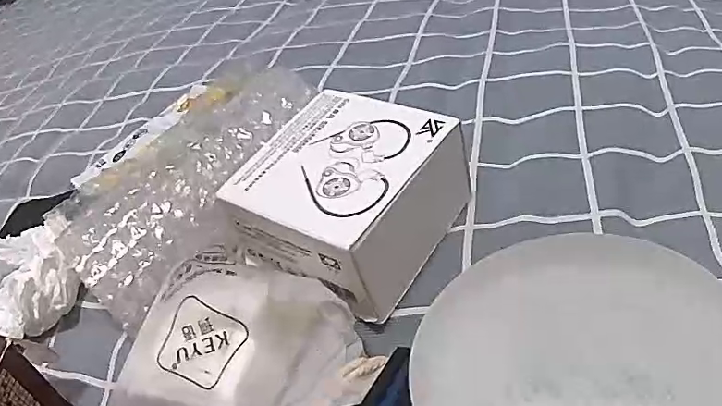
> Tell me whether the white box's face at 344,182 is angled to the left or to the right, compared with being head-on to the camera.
To the left
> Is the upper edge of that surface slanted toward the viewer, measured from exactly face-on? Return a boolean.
False
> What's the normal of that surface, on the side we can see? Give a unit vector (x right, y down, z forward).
(-0.25, -0.71, -0.66)
